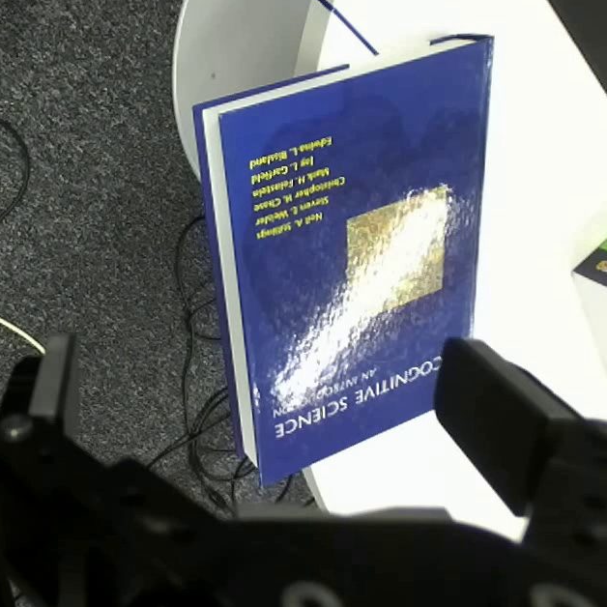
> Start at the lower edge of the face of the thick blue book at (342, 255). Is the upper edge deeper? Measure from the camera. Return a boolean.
False
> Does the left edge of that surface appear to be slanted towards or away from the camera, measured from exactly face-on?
Towards.
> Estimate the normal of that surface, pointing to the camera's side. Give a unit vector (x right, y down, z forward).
x=0.58, y=0.40, z=-0.71
